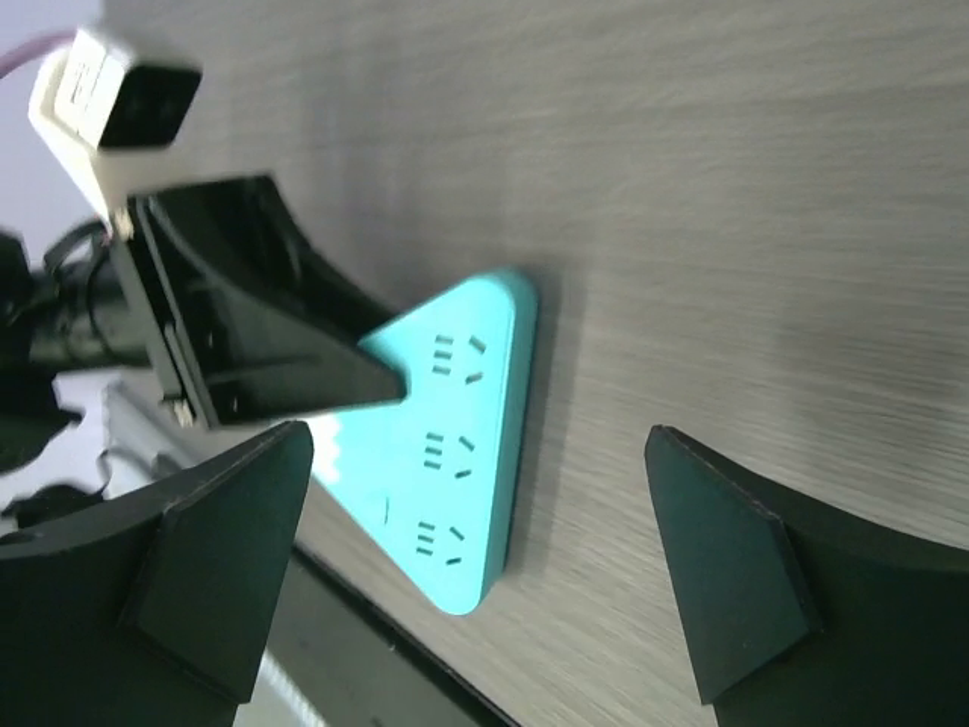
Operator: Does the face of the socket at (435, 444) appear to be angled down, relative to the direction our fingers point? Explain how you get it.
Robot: Normal (right, down, forward): x=-0.26, y=0.29, z=-0.92
Fingers: x=0.01, y=-0.77, z=0.64
Result: no
